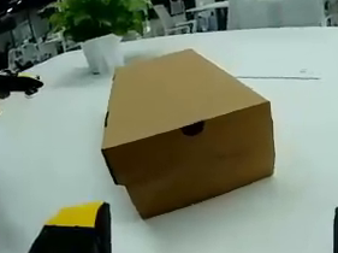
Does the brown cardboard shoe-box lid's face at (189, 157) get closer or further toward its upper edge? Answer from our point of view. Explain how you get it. Normal (right, down, forward): (0.17, 0.43, -0.89)
Result: closer
